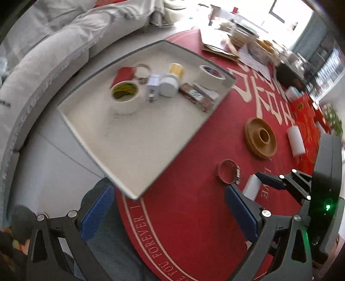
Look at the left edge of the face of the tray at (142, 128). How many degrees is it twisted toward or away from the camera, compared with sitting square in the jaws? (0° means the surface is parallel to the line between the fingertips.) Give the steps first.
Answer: Normal (right, down, forward): (0.13, -0.40, -0.90)
Line between the fingertips: (1.00, 0.01, 0.04)
Result: 6° toward the camera.
